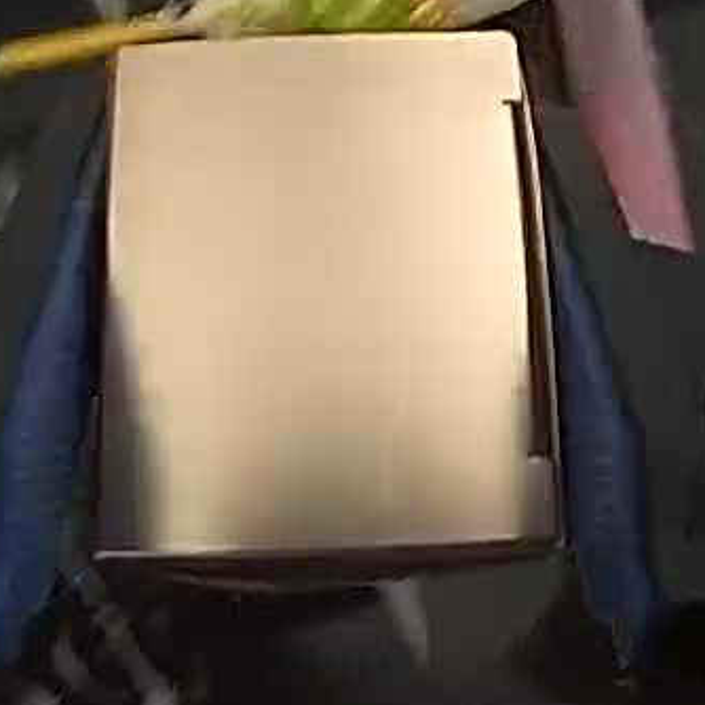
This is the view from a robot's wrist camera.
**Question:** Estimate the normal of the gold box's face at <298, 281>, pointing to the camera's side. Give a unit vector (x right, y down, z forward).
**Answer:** x=0.04, y=-0.23, z=-0.97

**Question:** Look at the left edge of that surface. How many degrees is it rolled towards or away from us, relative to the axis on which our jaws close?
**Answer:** away from us by 1 degree

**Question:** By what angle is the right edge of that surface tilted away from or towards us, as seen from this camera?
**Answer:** 0 degrees

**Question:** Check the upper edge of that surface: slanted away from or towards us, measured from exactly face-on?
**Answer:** away from us

